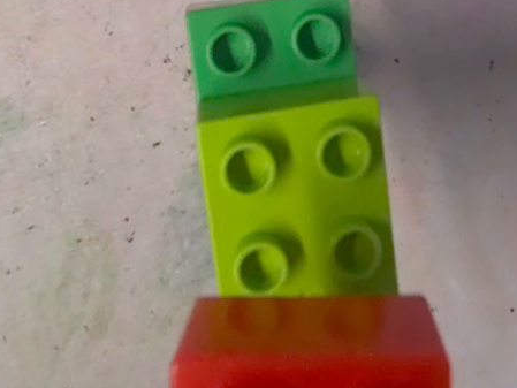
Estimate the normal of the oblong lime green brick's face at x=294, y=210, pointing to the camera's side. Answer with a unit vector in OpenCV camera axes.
[-0.02, 0.20, -0.98]

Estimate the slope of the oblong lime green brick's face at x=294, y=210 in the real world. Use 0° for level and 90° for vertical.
8°

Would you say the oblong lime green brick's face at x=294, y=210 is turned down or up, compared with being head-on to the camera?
down

